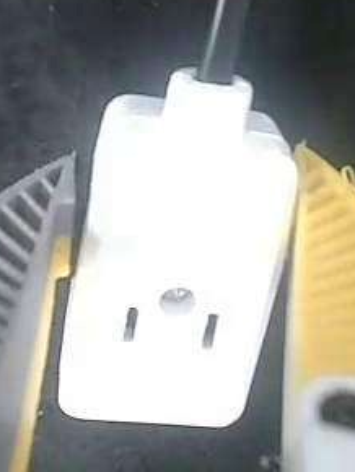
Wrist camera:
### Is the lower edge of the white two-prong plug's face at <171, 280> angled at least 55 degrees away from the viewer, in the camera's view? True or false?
false

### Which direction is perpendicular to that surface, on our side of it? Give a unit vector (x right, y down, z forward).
[0.06, 0.51, -0.86]

